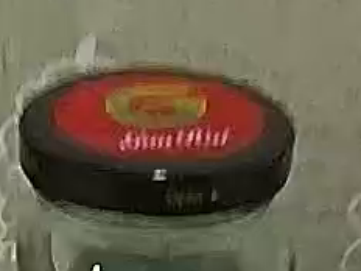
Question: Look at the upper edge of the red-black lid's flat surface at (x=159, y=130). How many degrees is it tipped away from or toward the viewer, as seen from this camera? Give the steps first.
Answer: Normal (right, down, forward): [0.06, -0.89, -0.45]
Result: 63° away from the viewer

